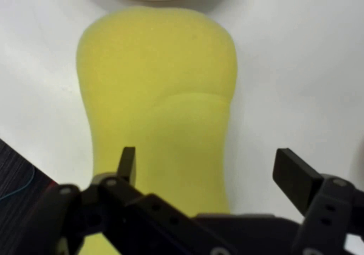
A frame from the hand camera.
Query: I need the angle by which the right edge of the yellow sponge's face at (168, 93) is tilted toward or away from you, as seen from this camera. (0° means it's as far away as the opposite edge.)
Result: Away from me by 4 degrees
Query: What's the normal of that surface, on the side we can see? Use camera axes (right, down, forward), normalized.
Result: (0.13, 0.08, -0.99)
